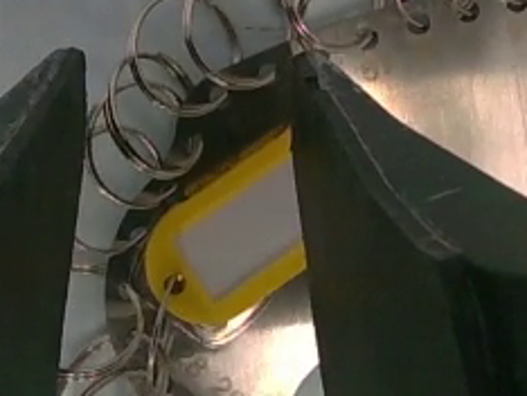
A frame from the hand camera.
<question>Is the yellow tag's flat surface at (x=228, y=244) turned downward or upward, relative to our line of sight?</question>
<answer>Downward</answer>
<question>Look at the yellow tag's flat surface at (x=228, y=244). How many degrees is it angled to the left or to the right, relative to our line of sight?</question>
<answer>13° to the right</answer>
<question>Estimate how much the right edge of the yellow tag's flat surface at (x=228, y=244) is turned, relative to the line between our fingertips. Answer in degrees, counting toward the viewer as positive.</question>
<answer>-11</answer>
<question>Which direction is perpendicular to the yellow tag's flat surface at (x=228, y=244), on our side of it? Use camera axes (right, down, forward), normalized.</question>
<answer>[0.25, 0.10, -0.96]</answer>
